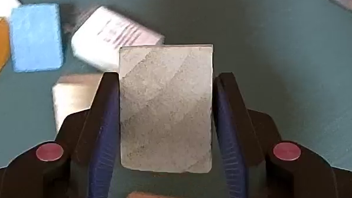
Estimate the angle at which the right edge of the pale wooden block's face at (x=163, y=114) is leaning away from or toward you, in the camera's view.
Toward by 9°.
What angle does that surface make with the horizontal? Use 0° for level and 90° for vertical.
46°.
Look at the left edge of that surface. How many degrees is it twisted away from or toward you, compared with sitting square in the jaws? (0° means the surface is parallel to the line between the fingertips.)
Away by 8°.
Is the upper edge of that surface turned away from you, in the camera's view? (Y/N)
N
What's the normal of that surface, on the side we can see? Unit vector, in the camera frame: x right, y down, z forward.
(-0.11, 0.28, -0.95)
